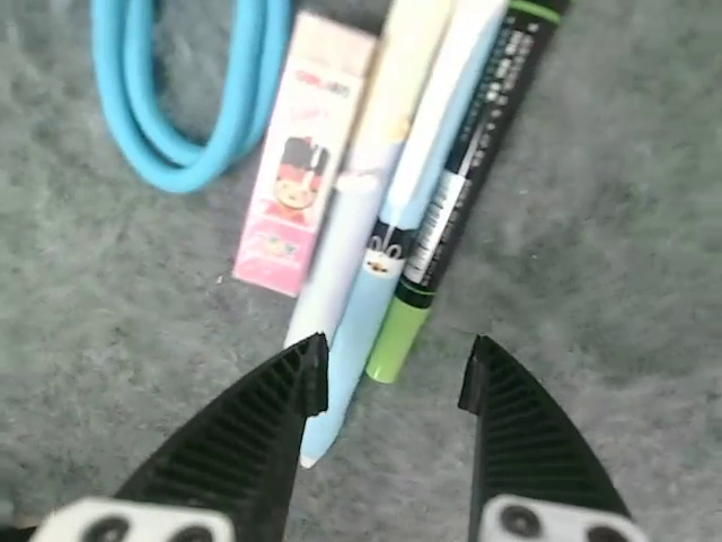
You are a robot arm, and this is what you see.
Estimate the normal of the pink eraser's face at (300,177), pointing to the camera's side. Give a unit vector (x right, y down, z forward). x=-0.02, y=0.37, z=-0.93
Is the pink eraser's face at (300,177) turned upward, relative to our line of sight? No.
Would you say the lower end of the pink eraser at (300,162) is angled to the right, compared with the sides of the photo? No.
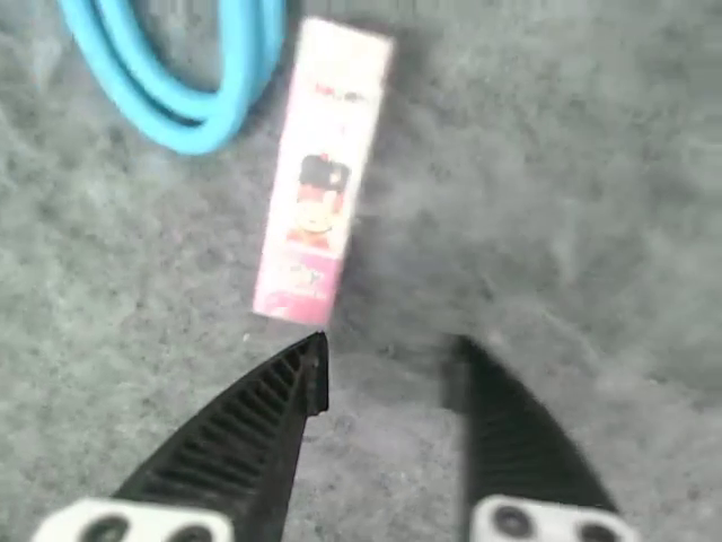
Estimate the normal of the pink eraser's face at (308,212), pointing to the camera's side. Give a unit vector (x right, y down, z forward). x=0.00, y=0.34, z=-0.94
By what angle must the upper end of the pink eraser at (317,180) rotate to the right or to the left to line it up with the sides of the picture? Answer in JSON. {"turn": "left", "degrees": 11}
